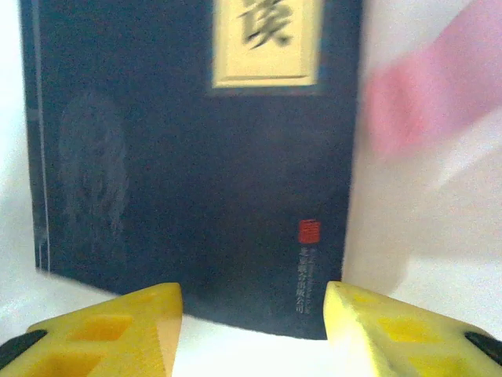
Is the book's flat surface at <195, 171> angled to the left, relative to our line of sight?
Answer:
yes
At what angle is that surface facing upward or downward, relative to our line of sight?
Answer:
9 degrees down
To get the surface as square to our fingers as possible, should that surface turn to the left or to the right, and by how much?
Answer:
turn it 20 degrees right
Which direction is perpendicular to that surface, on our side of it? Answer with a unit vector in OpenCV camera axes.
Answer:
x=-0.34, y=0.18, z=-0.92
